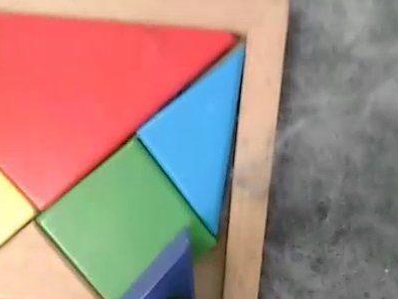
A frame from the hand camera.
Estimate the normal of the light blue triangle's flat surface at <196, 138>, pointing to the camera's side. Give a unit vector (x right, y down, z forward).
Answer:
[-0.04, 0.04, -1.00]
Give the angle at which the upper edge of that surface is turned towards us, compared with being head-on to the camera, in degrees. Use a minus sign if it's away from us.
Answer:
1
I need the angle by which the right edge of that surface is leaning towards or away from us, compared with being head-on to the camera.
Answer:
Towards us by 2°.
